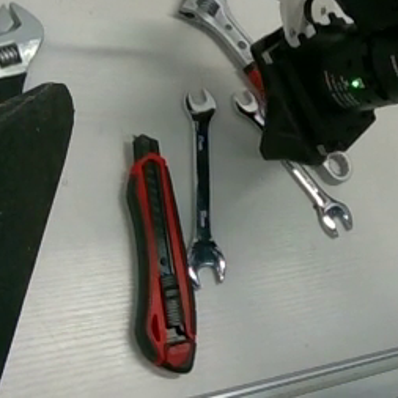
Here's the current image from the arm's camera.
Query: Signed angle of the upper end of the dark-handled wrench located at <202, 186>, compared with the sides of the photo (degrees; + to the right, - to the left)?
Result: -1
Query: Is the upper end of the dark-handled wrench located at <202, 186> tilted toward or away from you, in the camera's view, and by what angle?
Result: 18 deg away.
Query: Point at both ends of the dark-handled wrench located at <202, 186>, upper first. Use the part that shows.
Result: <201, 90> and <205, 288>
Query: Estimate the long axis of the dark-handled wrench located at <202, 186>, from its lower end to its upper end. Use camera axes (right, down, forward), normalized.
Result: [-0.03, -0.96, 0.29]
